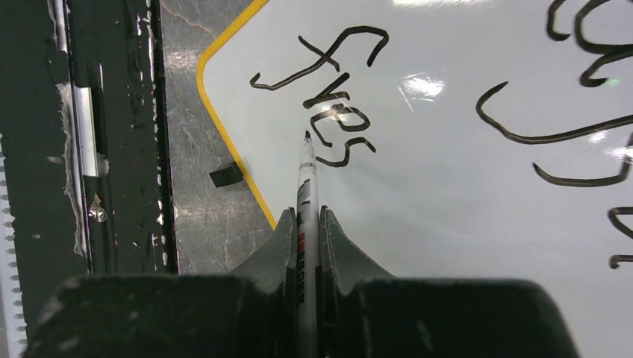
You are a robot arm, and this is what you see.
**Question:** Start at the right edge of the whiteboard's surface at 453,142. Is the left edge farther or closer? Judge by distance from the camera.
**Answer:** Farther

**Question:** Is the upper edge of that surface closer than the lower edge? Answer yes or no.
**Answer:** Yes

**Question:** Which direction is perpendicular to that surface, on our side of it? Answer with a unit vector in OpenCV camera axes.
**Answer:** (-0.50, 0.38, -0.78)

